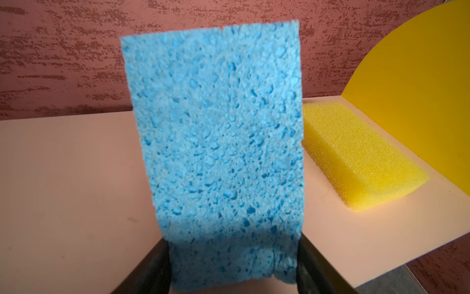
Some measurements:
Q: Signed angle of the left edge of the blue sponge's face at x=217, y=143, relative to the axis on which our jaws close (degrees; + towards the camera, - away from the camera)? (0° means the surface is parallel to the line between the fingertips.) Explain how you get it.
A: Normal (right, down, forward): (0.04, 0.19, -0.98)
Line between the fingertips: (1.00, 0.00, 0.02)
Result: 1
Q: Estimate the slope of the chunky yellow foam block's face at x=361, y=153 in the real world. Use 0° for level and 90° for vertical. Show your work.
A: Normal (right, down, forward): (0.10, -0.69, -0.71)
Up: (0.11, -0.70, -0.71)
Result: 1 degree
